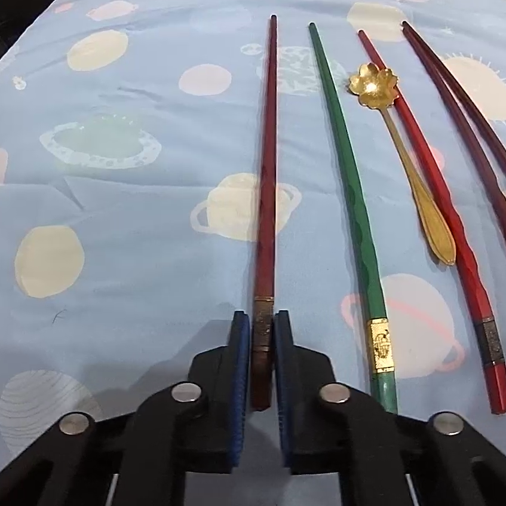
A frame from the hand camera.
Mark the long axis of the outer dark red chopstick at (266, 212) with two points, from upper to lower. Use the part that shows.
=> (273, 15) and (259, 410)
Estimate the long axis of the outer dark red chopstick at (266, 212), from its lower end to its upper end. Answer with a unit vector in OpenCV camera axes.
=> (0.05, -0.90, 0.43)
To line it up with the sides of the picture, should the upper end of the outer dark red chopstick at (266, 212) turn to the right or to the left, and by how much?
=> turn it 2° left
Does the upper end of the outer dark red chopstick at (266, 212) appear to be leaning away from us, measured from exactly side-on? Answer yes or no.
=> yes
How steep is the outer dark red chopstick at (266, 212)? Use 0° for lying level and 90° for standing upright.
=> 0°
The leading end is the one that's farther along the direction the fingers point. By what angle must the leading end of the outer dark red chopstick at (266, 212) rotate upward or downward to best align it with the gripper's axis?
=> turn it 45° down
